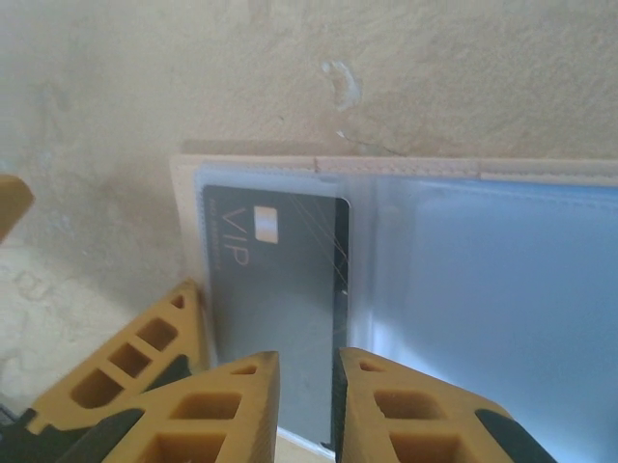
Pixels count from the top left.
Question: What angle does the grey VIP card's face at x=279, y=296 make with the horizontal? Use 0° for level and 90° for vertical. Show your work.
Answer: Normal (right, down, forward): [-0.48, 0.27, -0.84]
Up: [-0.51, 0.23, -0.83]
Result: 3°

